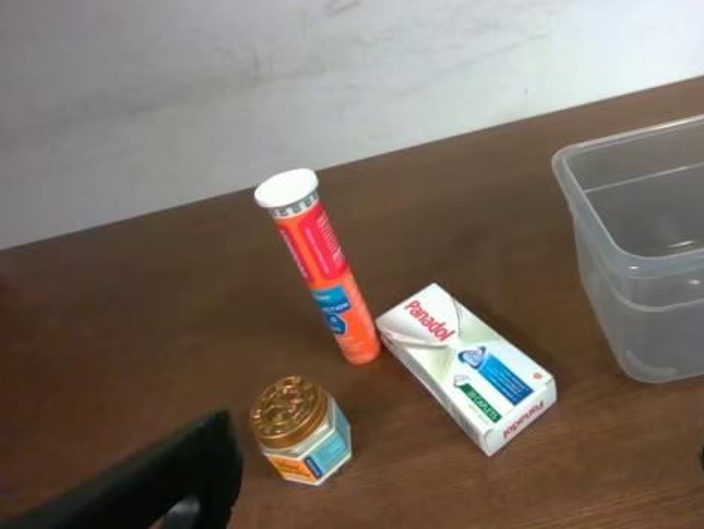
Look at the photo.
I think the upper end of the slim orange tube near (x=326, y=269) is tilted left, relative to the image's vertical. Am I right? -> Yes.
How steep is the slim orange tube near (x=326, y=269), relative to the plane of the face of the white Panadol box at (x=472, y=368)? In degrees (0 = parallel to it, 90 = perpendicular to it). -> 88°.
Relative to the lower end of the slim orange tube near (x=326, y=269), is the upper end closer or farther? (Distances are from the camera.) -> Closer.
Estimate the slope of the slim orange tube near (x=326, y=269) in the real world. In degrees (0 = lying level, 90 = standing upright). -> 87°.
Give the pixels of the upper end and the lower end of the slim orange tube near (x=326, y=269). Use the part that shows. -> (x=279, y=173) and (x=371, y=359)
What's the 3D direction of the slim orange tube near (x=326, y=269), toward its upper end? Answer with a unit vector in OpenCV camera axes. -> x=-0.32, y=-0.74, z=-0.59
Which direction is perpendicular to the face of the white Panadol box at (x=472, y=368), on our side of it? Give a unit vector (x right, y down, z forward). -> x=-0.31, y=-0.76, z=-0.57
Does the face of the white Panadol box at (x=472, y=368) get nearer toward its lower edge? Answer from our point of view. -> Yes.
